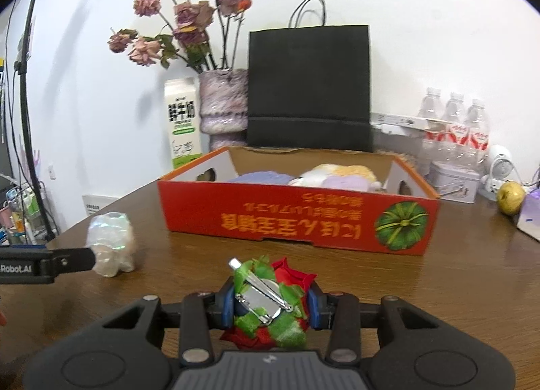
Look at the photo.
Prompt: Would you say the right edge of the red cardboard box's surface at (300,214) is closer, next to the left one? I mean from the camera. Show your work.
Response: Normal (right, down, forward): (-0.23, 0.39, -0.89)
Result: yes

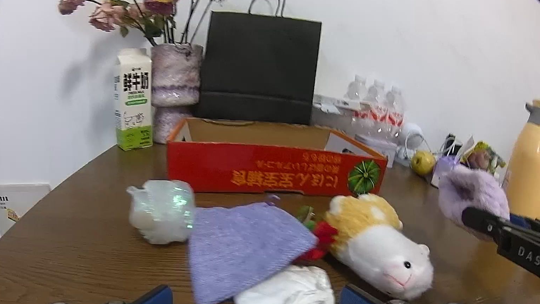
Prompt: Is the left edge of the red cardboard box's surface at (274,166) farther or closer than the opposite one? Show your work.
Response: Normal (right, down, forward): (0.19, 0.31, -0.93)
Result: closer

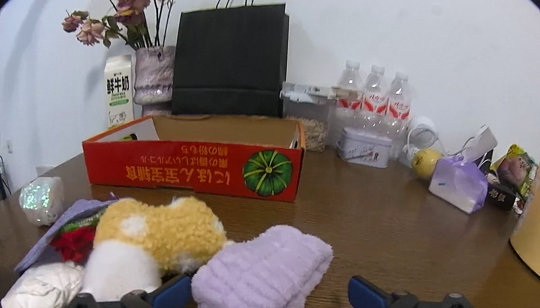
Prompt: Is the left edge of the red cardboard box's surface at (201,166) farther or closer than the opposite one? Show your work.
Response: Normal (right, down, forward): (-0.09, 0.32, -0.94)
Result: farther

